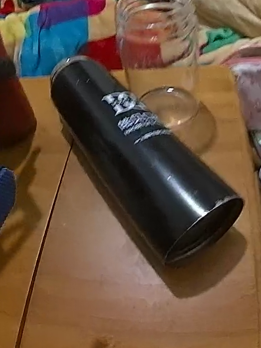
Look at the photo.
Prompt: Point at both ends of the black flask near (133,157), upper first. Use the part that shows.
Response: (60,64) and (210,246)

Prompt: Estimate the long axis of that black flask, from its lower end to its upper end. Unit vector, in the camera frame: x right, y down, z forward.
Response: x=-0.51, y=-0.66, z=0.55

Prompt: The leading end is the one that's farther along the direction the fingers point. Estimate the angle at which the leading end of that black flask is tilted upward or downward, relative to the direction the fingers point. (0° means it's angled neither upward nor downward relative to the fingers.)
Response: up by 19 deg

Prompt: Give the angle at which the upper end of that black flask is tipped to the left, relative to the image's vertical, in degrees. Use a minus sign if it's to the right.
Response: 40

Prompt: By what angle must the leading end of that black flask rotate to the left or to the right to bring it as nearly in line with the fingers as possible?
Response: turn it right by 34 deg

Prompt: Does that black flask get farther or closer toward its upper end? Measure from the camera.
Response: farther

